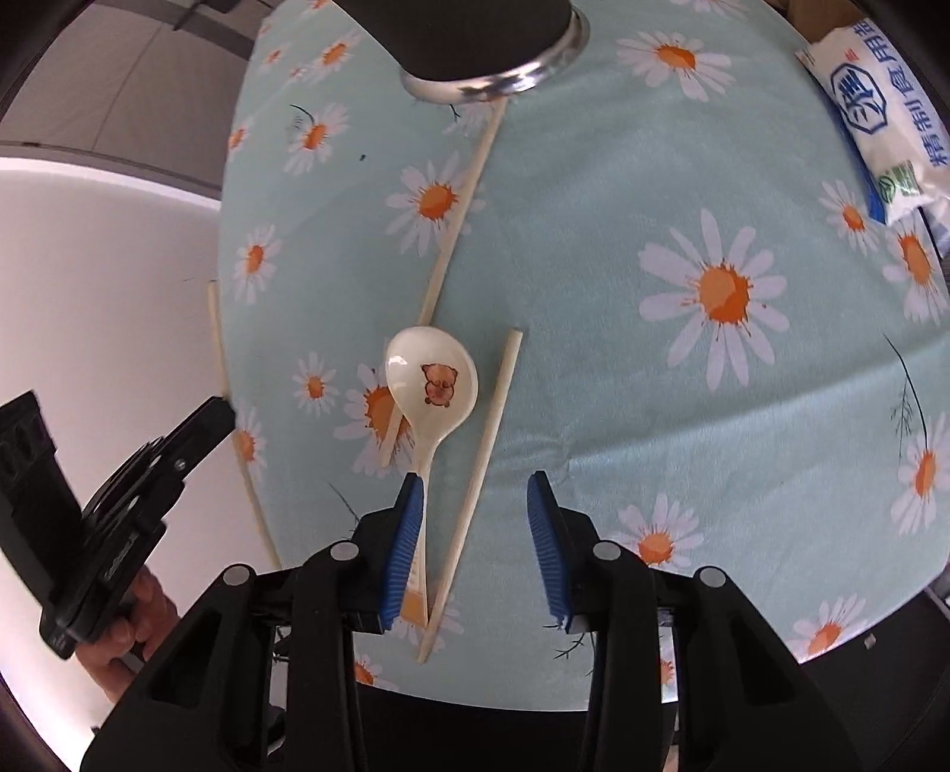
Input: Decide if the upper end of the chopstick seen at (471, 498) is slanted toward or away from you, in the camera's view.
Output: Toward.
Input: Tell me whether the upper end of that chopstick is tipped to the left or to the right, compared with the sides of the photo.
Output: Right.
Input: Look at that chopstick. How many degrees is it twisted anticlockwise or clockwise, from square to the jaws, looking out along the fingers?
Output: 14 degrees clockwise.
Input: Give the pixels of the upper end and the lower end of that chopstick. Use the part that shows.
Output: (517, 329) and (420, 663)
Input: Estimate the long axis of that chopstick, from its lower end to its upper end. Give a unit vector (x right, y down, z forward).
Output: (0.25, -0.96, -0.14)
